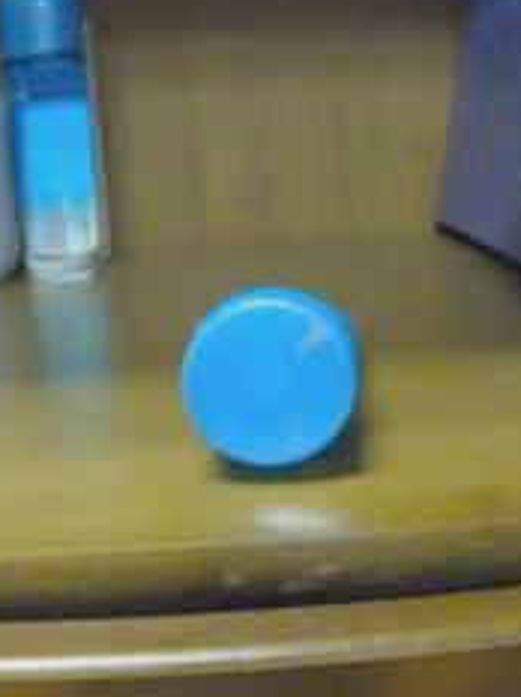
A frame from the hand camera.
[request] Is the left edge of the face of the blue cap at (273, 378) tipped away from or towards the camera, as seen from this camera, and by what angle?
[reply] Away by 1°
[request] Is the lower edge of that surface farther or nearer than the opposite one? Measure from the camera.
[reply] Farther
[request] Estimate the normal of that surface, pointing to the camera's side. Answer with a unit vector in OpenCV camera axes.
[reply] x=-0.02, y=0.13, z=-0.99
